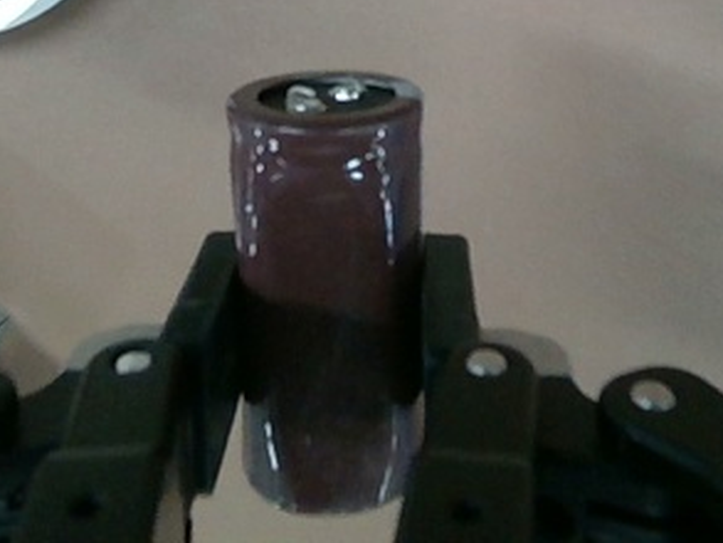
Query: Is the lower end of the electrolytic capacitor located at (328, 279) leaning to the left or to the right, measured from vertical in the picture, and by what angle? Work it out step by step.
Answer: Ends: lower (334, 513); upper (322, 73)
Result: To the right by 1°
